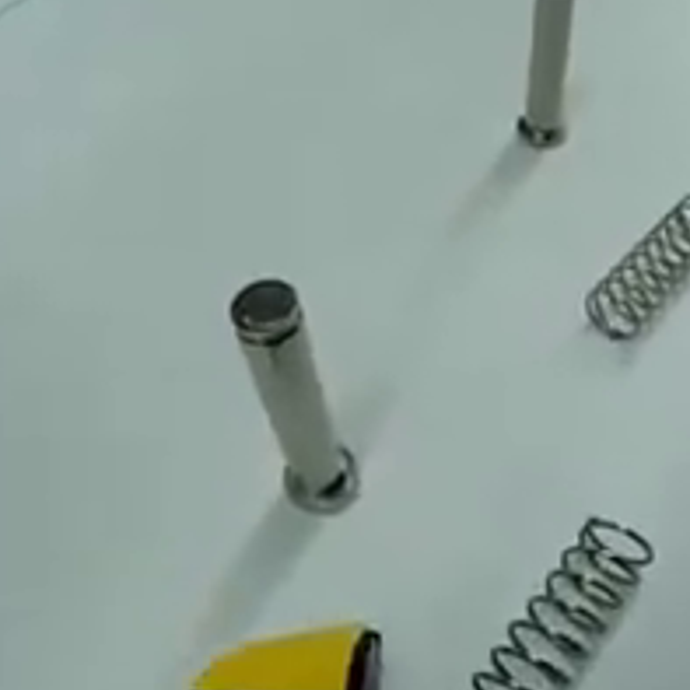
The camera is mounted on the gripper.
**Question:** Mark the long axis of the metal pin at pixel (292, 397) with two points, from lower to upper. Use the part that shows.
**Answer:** (332, 511) and (256, 282)

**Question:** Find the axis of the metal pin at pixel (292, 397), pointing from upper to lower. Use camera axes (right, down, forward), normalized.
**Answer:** x=0.13, y=0.62, z=0.77

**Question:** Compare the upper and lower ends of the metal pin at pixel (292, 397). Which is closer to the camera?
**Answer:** The upper end.

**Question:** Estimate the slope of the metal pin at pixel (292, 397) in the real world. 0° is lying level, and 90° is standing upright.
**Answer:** 89 degrees.

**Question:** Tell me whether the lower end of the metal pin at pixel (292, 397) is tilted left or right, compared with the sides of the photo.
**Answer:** Right.

